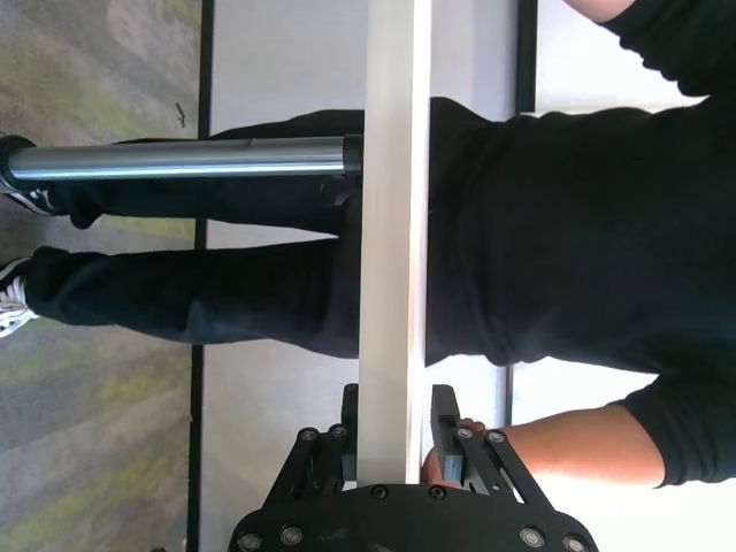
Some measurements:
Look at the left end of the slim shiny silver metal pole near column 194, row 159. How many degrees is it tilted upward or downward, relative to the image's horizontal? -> down by 2 degrees
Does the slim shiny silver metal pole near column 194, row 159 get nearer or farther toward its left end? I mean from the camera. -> farther
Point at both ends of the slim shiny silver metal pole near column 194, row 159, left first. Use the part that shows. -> column 7, row 167 and column 345, row 154
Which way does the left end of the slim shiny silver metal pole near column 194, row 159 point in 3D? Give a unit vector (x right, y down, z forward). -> (-0.98, -0.02, 0.20)
